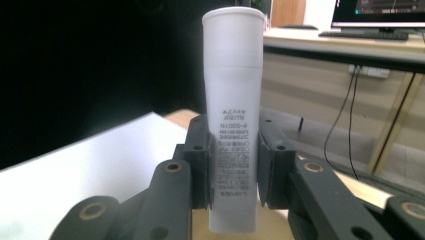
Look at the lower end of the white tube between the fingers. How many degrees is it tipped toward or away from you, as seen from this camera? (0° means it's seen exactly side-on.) Away from me by 7°
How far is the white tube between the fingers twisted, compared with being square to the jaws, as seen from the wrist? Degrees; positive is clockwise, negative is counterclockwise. -1
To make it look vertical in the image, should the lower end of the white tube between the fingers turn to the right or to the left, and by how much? 0°
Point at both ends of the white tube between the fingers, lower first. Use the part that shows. x=234, y=233 and x=235, y=7
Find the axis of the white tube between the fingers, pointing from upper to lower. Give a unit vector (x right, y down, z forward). x=0.00, y=1.00, z=0.09
